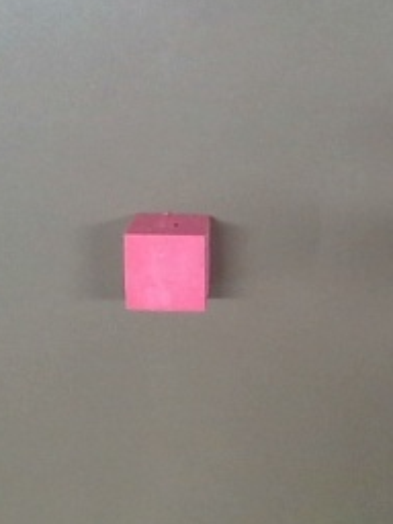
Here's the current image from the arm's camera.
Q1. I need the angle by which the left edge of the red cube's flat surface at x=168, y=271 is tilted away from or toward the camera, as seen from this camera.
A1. away from the camera by 7 degrees

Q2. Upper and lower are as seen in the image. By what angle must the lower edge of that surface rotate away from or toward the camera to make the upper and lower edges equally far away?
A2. turn it toward the camera by 18 degrees

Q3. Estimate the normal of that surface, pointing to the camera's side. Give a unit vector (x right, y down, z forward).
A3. x=-0.09, y=0.30, z=-0.95

